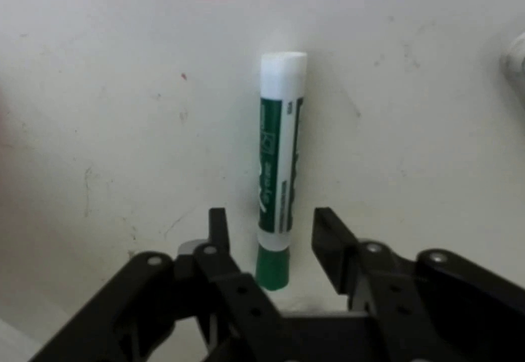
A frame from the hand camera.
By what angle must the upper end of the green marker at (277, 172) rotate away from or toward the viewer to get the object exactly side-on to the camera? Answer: Turn it 28 degrees away from the viewer.
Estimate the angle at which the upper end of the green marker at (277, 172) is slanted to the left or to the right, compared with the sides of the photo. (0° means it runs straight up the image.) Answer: 3 degrees right.
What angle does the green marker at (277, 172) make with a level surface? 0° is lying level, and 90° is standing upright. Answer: 1 degree.
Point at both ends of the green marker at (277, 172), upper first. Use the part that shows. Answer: (284, 52) and (270, 290)
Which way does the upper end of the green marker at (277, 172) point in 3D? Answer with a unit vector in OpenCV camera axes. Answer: (0.03, -0.89, -0.45)
